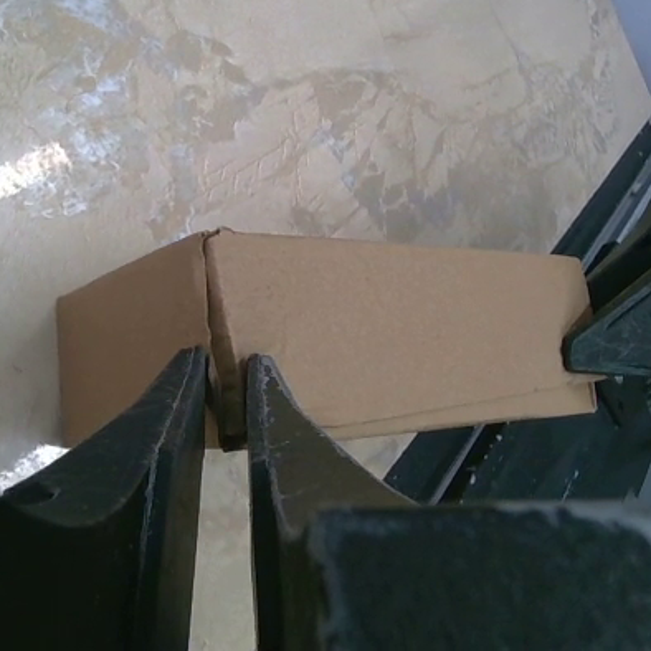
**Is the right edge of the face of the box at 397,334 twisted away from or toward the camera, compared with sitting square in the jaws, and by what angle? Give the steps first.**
Normal (right, down, forward): (0.68, -0.15, -0.72)
Line between the fingertips: (0.99, 0.00, 0.11)
Result: Away by 36°.

